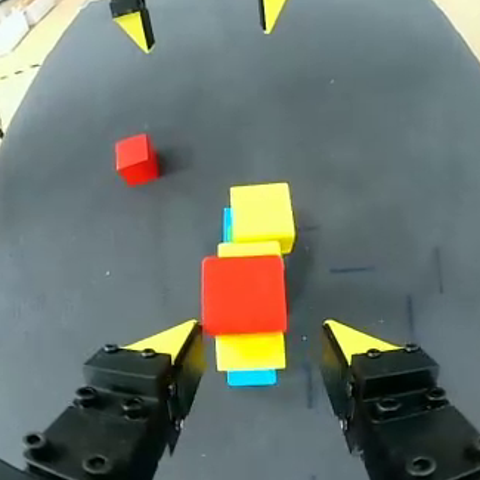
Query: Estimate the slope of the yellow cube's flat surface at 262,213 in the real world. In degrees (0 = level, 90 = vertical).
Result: 1 degree
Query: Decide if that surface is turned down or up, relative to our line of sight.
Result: up
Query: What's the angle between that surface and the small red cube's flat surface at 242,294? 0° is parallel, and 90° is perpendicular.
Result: 0 degrees
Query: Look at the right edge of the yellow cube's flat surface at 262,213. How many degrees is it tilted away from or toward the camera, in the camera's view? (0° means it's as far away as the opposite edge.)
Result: toward the camera by 1 degree
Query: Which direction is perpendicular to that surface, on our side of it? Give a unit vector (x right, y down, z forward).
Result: x=-0.09, y=-0.34, z=-0.94
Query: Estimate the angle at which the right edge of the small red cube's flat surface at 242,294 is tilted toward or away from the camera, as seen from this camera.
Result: toward the camera by 5 degrees
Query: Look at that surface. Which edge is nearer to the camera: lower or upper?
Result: the lower edge
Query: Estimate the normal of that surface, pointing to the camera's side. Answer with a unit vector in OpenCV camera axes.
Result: x=-0.09, y=-0.33, z=-0.94
